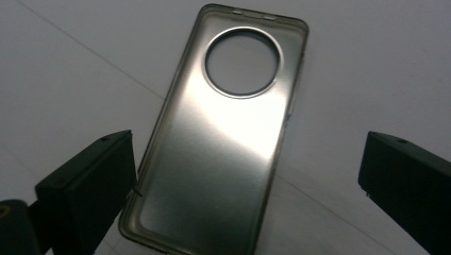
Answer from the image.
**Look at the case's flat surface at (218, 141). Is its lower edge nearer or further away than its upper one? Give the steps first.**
Normal (right, down, forward): (-0.08, -0.28, -0.96)
Result: nearer

